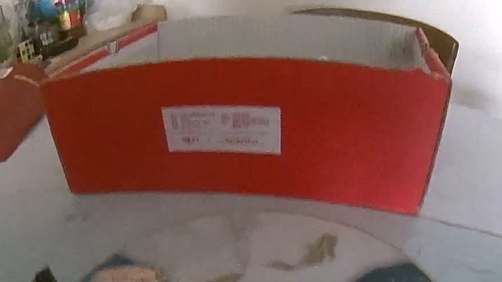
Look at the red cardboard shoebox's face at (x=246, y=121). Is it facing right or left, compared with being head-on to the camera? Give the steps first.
Normal (right, down, forward): (-0.24, 0.47, -0.85)
Result: left
